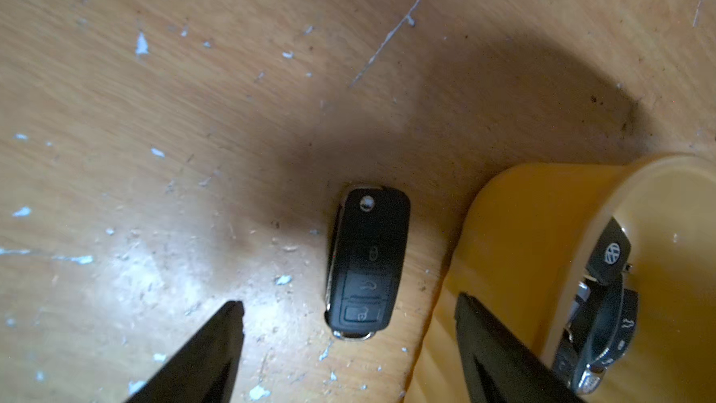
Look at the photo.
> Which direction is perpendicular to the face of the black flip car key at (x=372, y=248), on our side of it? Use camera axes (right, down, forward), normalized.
[0.26, 0.21, -0.94]
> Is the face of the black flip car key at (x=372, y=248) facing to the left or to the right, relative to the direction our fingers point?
Right.
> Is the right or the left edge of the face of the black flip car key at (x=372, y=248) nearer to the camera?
Left.
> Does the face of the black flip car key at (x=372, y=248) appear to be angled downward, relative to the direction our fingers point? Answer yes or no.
No.
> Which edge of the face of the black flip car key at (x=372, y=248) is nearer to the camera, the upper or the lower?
Upper.
